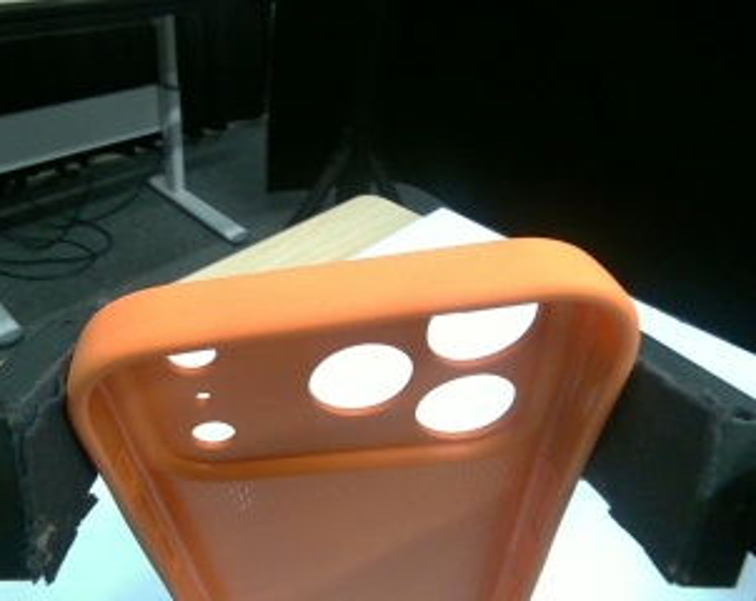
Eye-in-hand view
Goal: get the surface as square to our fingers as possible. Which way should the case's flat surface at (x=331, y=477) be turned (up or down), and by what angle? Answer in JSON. {"turn": "up", "degrees": 13}
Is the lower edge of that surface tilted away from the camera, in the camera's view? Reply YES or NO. YES
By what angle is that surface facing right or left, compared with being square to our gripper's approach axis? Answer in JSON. {"direction": "right", "degrees": 2}
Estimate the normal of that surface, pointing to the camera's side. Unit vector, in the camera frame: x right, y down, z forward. (0.17, 0.51, -0.84)
